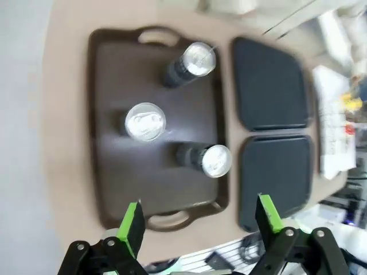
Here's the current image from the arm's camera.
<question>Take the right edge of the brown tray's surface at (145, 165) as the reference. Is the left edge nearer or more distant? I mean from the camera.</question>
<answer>nearer</answer>
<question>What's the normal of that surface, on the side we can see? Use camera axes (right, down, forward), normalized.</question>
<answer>(0.41, 0.03, -0.91)</answer>
